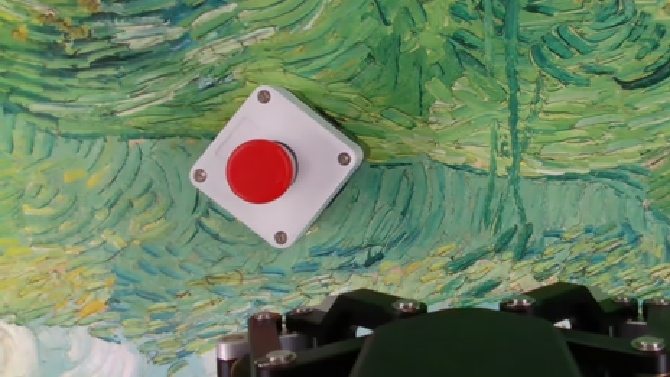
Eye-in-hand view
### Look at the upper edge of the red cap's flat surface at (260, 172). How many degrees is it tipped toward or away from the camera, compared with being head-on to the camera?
3 degrees toward.

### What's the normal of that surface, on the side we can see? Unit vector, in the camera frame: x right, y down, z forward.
[-0.06, 0.07, -1.00]

